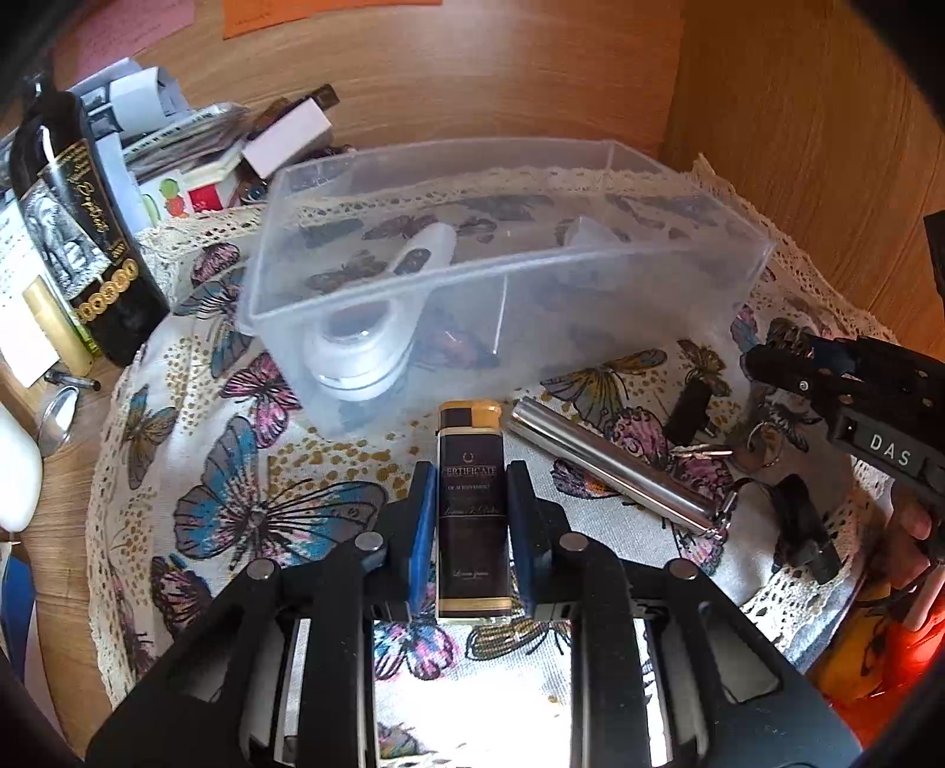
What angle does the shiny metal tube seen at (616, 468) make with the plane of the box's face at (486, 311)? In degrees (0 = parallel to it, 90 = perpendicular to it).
56 deg
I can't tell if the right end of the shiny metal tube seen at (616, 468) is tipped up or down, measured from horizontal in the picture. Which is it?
down
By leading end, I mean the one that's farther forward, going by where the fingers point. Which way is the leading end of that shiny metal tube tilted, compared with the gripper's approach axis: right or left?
left
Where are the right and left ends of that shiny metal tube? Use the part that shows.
(718, 527) and (513, 409)
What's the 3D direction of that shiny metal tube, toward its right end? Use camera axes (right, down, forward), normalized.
(0.81, 0.47, -0.36)
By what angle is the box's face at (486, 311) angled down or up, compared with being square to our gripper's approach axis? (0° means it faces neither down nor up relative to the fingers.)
down by 40 deg
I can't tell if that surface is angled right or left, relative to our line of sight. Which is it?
right
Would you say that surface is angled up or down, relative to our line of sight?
down
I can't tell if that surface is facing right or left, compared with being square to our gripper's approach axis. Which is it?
right
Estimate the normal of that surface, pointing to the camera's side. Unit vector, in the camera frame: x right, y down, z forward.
(0.34, 0.78, -0.52)
